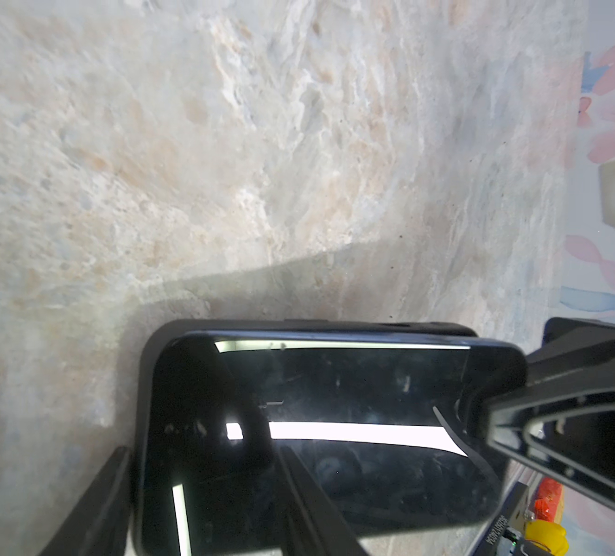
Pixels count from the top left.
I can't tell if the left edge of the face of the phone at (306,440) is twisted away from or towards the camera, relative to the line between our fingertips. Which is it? towards
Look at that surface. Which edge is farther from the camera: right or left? right
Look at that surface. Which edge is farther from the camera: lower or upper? lower
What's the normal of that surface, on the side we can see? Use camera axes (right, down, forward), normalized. (0.54, 0.08, -0.83)
